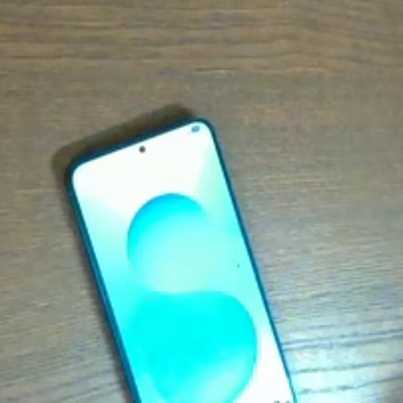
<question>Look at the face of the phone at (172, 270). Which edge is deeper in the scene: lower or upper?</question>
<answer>lower</answer>
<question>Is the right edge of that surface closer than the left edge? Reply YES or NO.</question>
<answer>NO</answer>
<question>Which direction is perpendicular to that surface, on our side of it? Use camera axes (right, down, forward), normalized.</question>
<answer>x=0.43, y=0.10, z=-0.90</answer>
